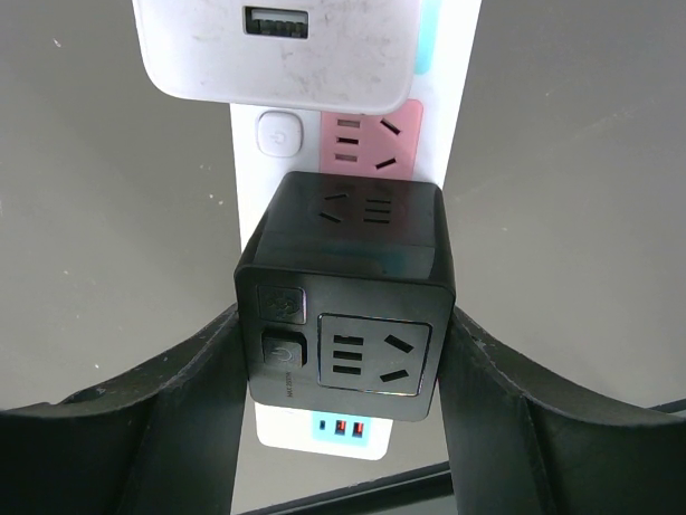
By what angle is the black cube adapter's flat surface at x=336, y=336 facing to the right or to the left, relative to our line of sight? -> 8° left
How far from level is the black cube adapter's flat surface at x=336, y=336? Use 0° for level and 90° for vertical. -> 3°
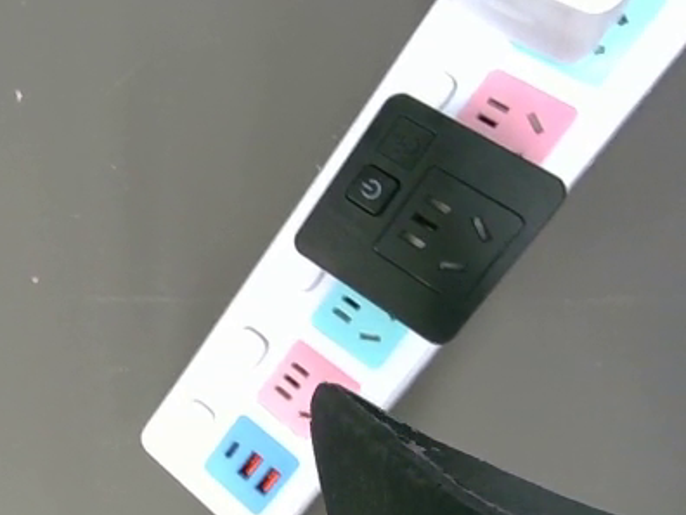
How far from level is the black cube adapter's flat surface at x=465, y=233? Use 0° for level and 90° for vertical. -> 1°
